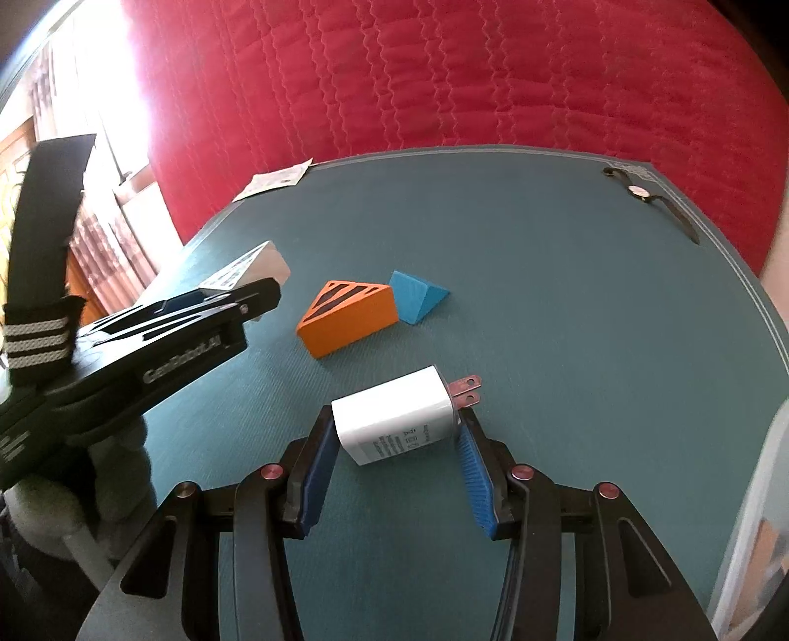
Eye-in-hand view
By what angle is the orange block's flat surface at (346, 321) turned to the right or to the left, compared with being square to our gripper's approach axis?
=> right by 26 degrees
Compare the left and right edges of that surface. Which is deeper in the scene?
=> right
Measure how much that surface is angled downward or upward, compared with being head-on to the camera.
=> down by 39 degrees
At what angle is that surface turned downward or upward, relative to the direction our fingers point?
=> down by 29 degrees
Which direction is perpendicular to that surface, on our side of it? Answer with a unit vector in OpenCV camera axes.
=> (0.40, 0.60, -0.70)
